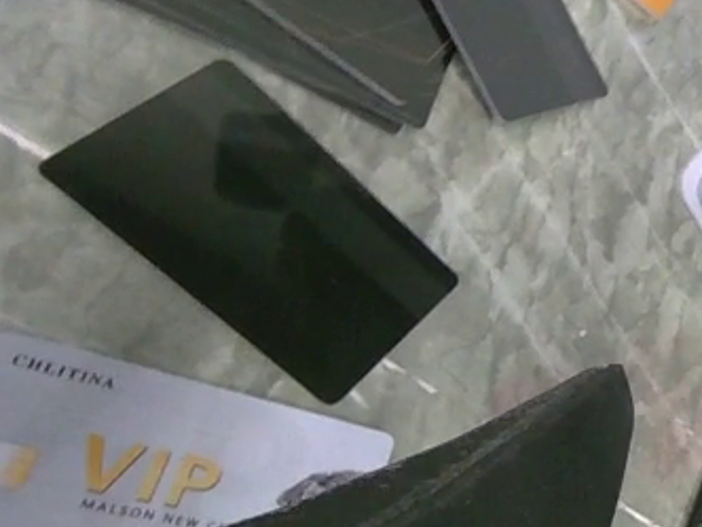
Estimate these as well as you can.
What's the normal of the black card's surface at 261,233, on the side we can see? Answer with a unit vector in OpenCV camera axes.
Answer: (0.31, -0.25, -0.92)
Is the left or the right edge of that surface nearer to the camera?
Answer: the left edge
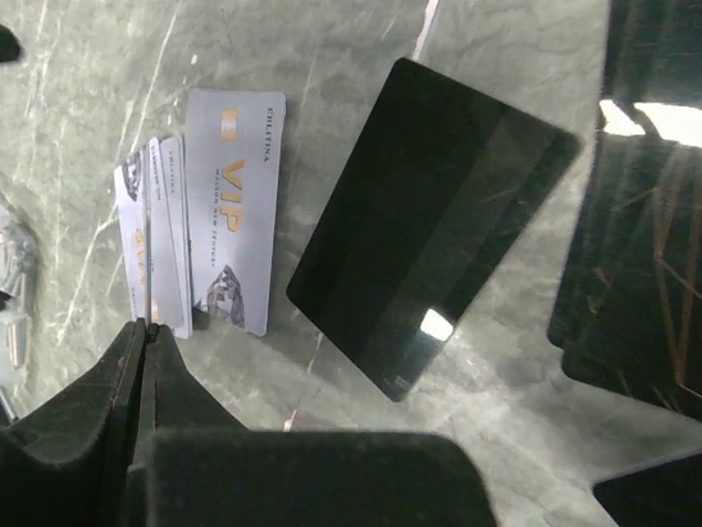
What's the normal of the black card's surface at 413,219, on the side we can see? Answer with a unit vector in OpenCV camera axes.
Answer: (-0.61, 0.09, -0.78)
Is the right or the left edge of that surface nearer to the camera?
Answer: the right edge
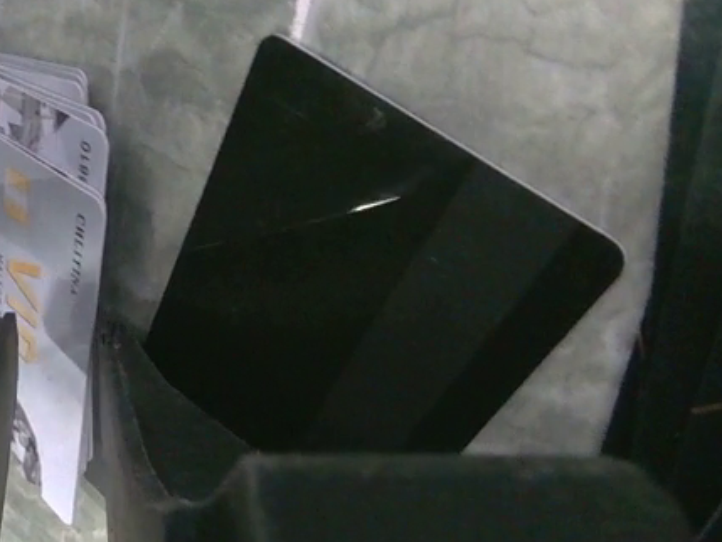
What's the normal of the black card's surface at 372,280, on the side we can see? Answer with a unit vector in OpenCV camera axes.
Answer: (-0.53, 0.27, -0.80)
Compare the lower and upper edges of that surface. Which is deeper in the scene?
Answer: the lower edge
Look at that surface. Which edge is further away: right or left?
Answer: the left edge
